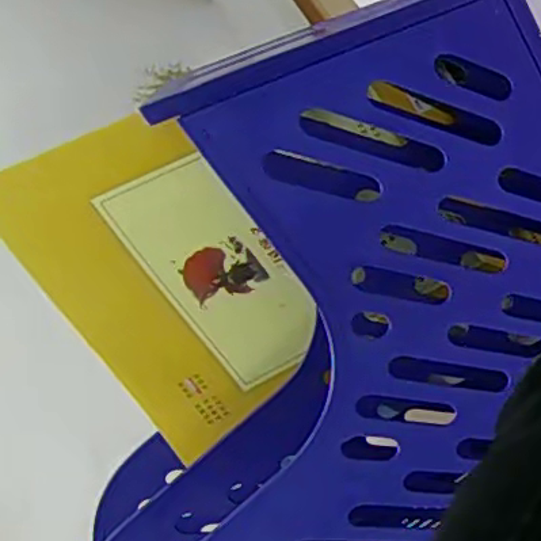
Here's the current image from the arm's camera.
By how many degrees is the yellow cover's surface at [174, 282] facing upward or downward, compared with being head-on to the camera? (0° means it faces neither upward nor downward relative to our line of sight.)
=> Down by 4°
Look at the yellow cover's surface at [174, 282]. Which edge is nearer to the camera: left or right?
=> Right
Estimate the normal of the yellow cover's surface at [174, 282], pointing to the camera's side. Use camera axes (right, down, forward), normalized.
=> x=-0.25, y=0.06, z=-0.97
